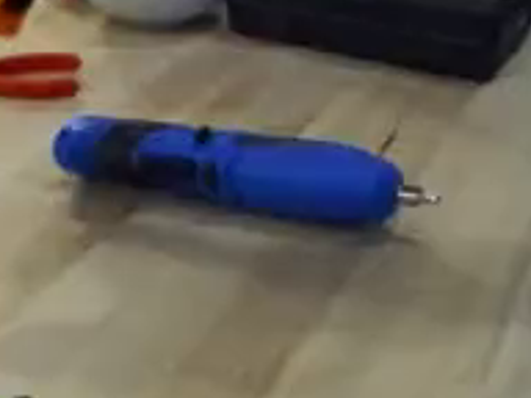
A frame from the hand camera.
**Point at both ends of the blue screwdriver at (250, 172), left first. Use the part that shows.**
(54, 143) and (437, 200)

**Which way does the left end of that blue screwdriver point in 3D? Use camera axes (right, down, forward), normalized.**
x=-0.94, y=-0.14, z=0.30

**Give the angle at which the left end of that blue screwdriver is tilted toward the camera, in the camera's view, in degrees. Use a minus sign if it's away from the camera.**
-19

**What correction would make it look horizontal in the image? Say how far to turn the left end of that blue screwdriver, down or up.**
Turn it down by 8°.

